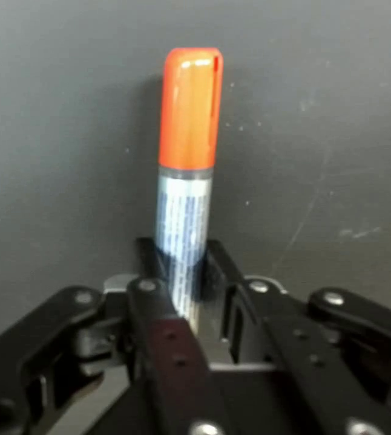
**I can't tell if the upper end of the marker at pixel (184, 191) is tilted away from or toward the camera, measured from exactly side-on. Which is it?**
toward

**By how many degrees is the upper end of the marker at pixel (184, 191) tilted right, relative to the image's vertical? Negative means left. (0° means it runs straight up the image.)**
2

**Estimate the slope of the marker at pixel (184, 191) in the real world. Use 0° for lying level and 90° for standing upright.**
4 degrees

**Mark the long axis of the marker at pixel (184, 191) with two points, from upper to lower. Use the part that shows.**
(190, 48) and (178, 329)

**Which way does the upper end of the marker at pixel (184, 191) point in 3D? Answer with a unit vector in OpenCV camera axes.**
x=0.05, y=-0.95, z=-0.32

